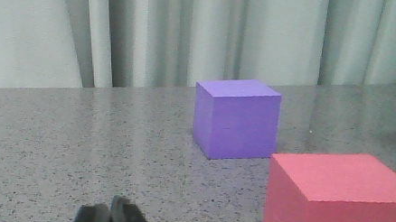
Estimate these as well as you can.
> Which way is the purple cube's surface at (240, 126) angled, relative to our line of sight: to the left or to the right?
To the right.
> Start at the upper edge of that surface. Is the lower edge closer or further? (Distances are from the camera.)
Further.
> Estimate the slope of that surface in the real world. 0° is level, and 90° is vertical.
89°.
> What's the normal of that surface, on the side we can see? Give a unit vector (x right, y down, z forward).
x=0.24, y=0.31, z=-0.92
